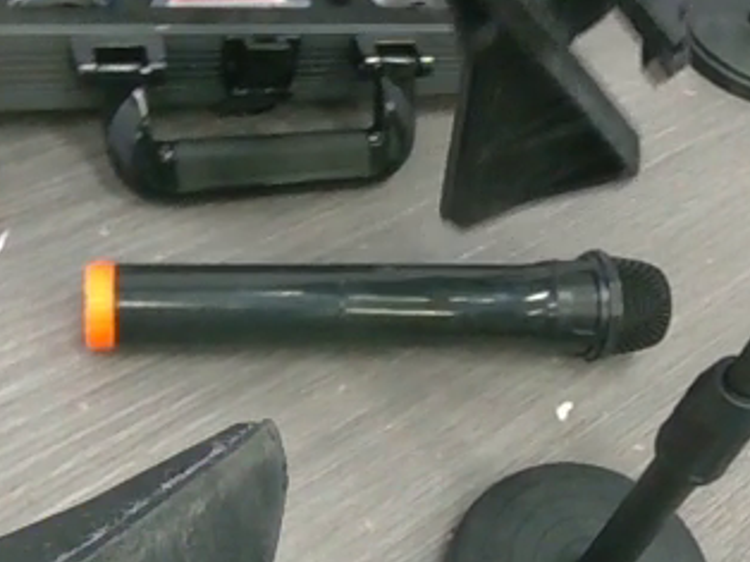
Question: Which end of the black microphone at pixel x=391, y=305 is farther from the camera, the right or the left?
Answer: Right.

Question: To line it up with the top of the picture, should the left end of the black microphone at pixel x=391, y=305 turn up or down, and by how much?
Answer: 0 degrees.

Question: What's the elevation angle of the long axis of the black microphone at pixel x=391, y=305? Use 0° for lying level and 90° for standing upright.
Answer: 3 degrees.

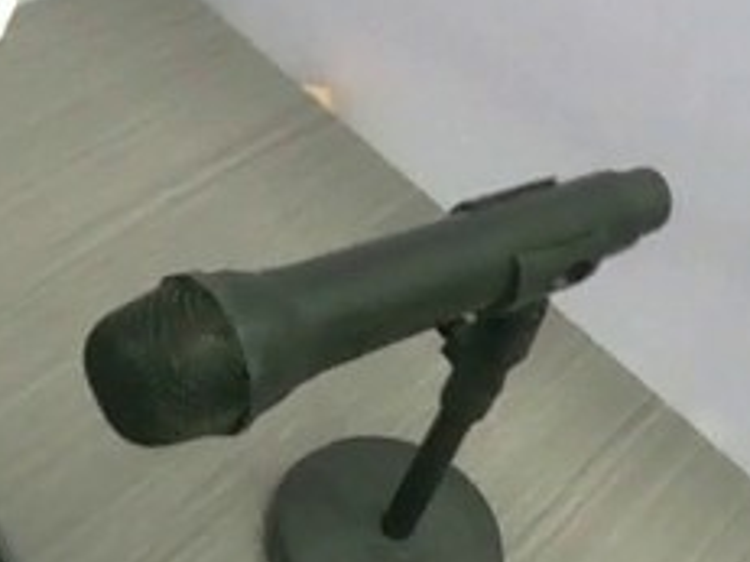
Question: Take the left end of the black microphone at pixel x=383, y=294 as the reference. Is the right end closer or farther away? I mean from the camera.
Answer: Farther away.

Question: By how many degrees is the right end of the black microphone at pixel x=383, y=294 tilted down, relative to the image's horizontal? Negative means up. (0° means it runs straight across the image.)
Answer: -20

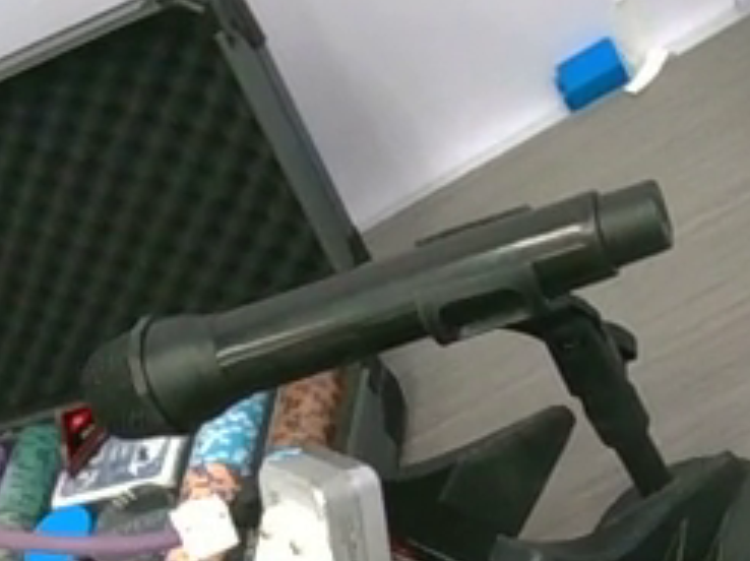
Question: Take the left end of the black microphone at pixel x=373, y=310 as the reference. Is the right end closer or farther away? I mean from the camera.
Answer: Closer.

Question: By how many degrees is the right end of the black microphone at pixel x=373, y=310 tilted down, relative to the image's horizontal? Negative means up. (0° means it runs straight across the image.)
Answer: -17

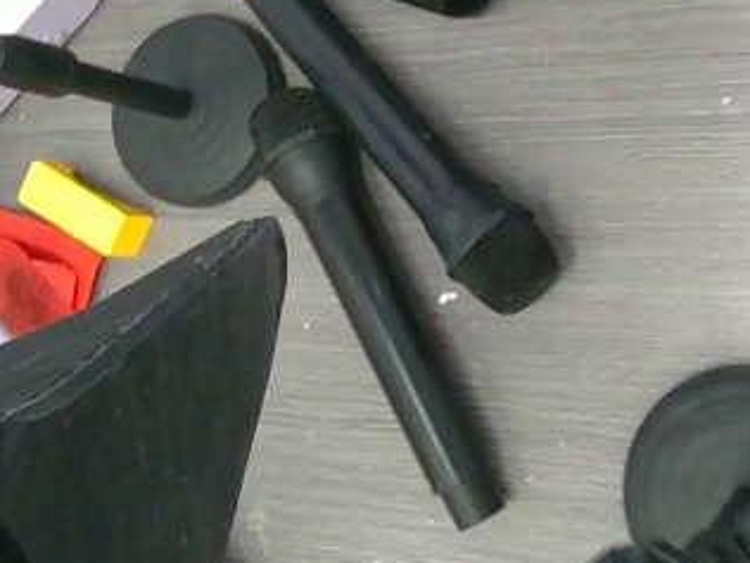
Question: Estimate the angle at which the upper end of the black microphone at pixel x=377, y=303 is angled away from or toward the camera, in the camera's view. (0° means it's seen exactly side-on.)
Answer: Away by 8 degrees.

